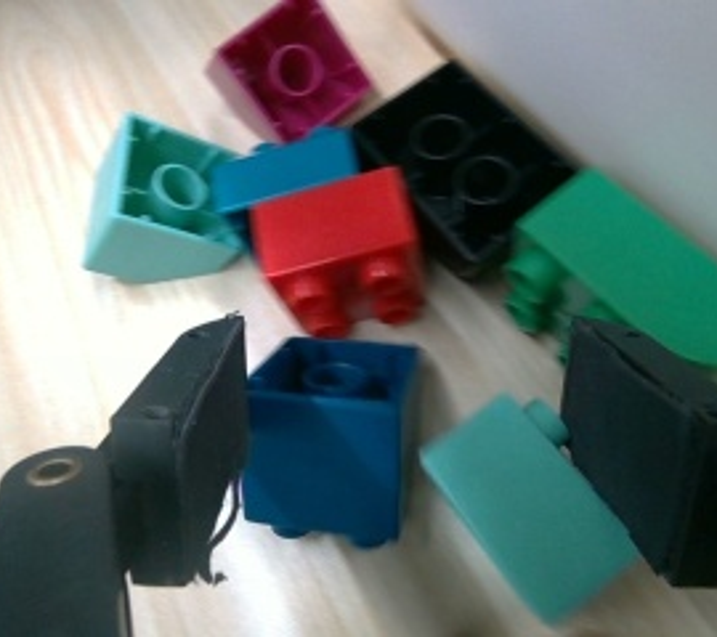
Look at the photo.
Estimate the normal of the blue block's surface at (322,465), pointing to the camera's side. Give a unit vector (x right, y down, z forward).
x=-0.20, y=0.19, z=-0.96
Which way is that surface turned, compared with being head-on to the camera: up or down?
down
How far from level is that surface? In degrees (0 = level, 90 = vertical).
33 deg
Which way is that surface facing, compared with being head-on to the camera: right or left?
left
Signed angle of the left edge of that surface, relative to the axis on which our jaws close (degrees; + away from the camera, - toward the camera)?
12
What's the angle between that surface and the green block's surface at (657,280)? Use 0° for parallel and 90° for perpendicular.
33 deg
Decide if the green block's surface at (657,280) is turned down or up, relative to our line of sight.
up
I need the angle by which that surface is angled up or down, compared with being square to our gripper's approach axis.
up by 41 deg
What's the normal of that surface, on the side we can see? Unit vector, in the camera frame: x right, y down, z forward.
x=-0.17, y=-0.38, z=-0.91
